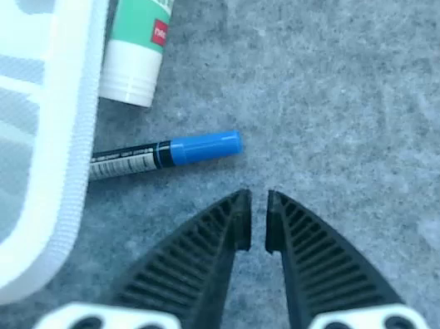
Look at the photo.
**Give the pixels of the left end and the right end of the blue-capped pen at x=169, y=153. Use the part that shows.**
x=87, y=168 and x=241, y=141

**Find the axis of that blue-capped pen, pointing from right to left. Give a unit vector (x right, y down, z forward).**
(-0.96, 0.16, 0.21)

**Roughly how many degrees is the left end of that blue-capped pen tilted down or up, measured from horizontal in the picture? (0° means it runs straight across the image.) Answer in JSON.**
{"direction": "down", "degrees": 10}

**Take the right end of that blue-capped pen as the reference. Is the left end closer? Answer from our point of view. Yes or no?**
no

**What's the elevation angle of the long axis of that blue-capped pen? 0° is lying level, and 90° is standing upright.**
2°

